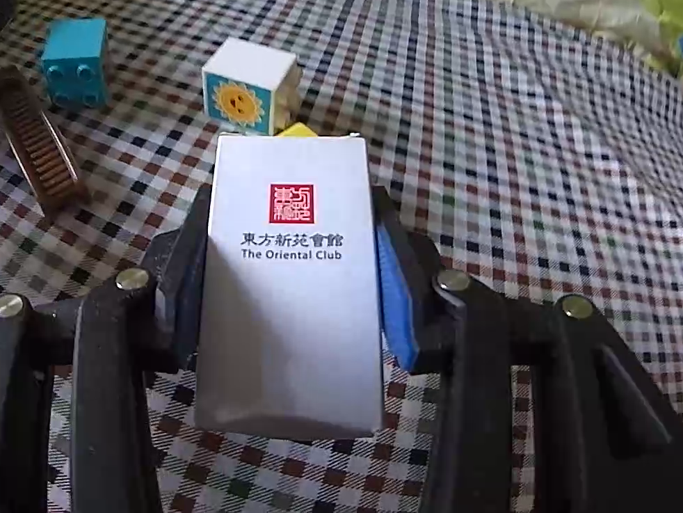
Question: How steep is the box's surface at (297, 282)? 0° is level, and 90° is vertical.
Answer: 15°

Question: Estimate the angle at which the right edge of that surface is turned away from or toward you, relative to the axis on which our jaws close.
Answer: Toward me by 2°

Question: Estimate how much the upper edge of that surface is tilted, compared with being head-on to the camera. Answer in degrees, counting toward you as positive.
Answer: -14

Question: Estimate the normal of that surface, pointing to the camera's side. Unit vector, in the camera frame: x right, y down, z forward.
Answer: x=0.07, y=-0.30, z=-0.95

